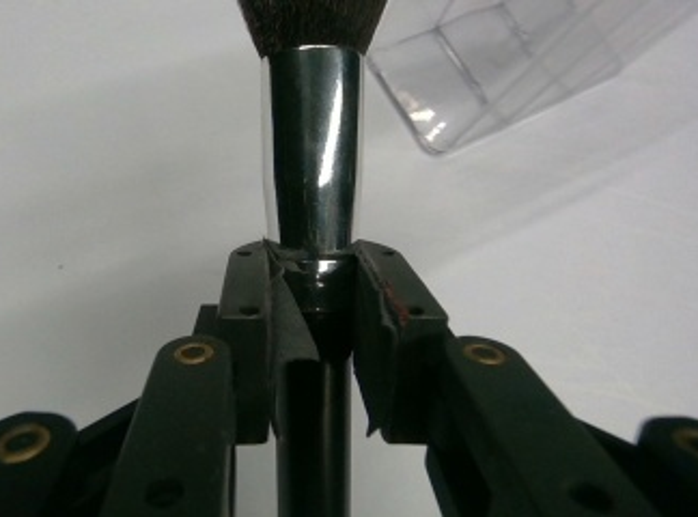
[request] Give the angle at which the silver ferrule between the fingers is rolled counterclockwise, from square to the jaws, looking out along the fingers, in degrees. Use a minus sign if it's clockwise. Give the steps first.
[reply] Ends: upper [314, 48]; lower [311, 259]
Axis, lower to upper (right, down, forward): (0.03, -0.99, -0.11)
Fingers: (-0.17, -0.30, 0.94)
Result: 0
